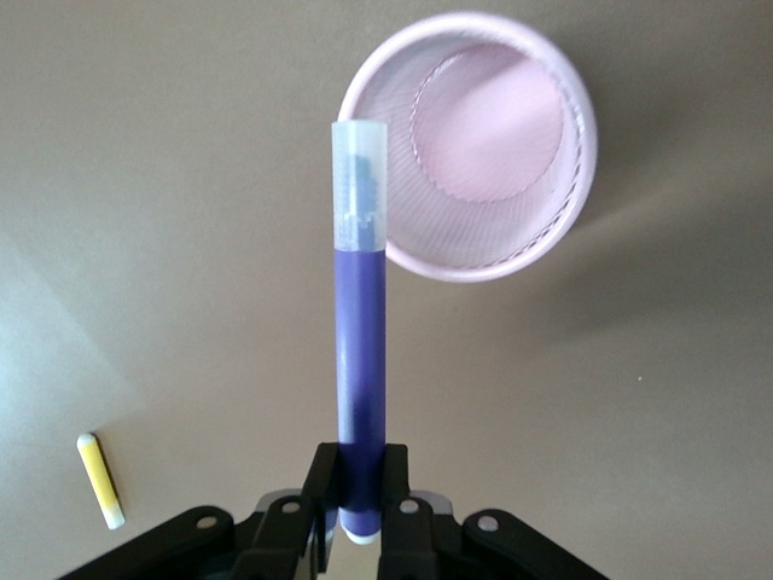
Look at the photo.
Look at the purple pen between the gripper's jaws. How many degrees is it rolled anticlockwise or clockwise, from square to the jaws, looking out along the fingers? 2° clockwise
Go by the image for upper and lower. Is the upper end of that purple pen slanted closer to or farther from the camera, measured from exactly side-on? Closer to the camera
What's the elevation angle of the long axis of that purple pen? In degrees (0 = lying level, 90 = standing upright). 13°
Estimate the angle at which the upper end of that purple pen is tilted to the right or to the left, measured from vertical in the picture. 0°
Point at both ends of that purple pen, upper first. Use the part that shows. column 361, row 120 and column 361, row 543
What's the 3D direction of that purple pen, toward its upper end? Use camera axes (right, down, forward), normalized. [0.01, -0.97, -0.22]
